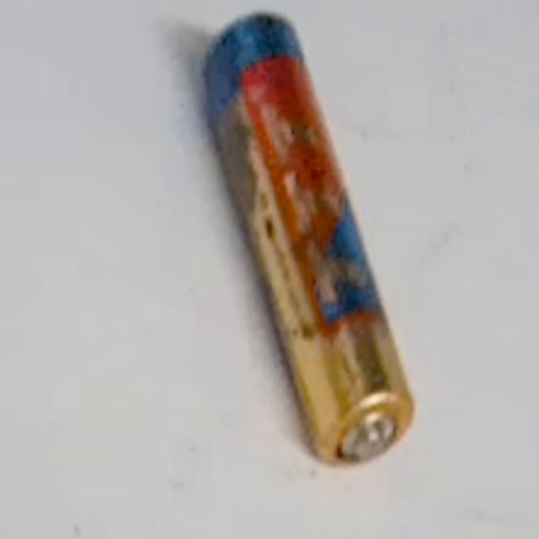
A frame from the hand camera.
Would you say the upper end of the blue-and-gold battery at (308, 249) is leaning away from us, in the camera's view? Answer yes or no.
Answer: yes
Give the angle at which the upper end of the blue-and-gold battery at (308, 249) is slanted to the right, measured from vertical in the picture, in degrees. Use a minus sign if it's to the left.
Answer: -17
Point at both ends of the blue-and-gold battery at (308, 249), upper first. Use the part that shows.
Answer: (239, 21) and (371, 457)
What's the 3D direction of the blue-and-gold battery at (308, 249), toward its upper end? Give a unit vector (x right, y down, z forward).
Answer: (-0.31, -0.78, 0.54)
